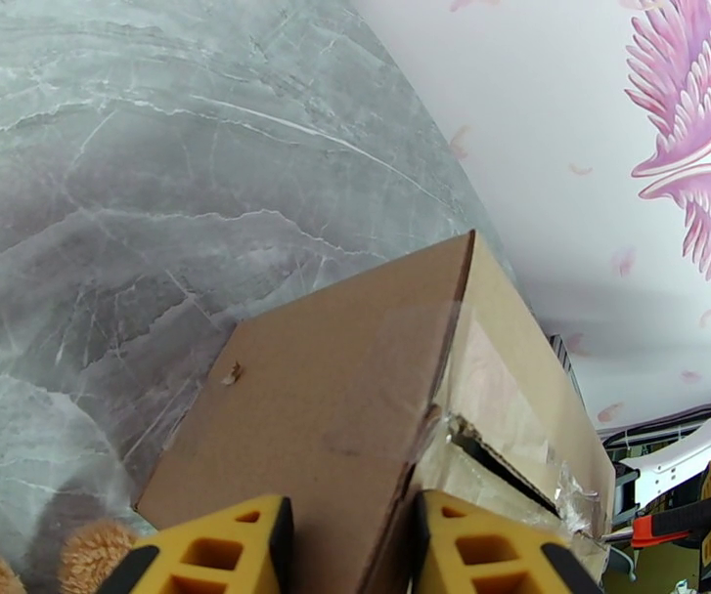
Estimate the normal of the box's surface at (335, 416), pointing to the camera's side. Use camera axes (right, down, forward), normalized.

[-0.65, -0.63, -0.42]

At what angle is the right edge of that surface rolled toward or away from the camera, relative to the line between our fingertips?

41° toward

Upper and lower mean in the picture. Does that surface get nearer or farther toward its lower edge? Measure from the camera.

nearer

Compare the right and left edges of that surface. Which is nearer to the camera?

right

